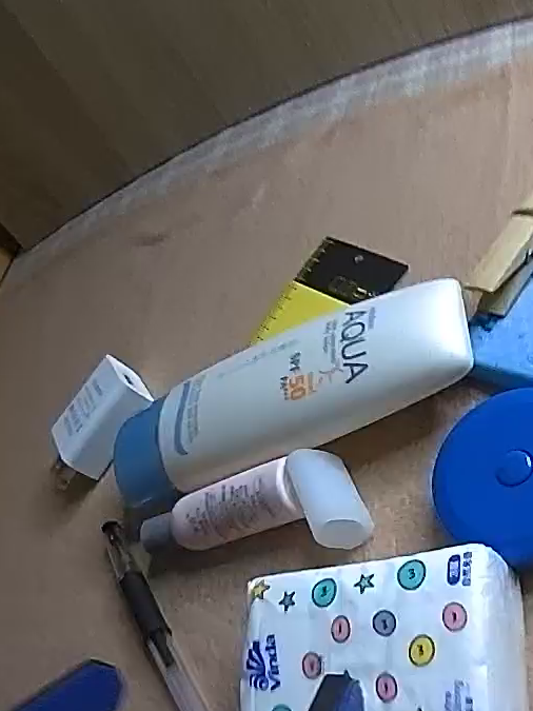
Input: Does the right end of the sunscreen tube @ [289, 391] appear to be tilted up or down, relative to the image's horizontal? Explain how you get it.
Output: Ends: right [472, 318]; left [111, 474]
Result: Up
